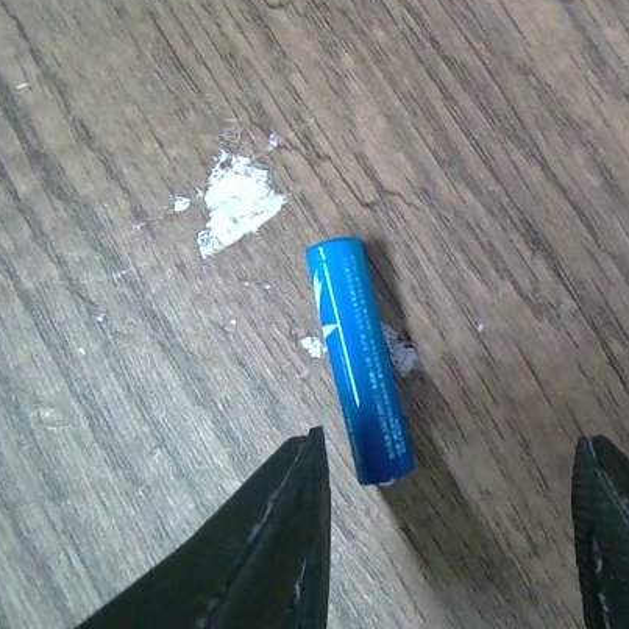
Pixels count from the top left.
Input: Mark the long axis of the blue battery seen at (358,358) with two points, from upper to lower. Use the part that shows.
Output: (330,239) and (388,483)
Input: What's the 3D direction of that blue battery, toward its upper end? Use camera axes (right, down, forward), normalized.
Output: (-0.23, -0.97, 0.08)
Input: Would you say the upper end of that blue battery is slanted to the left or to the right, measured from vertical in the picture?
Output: left
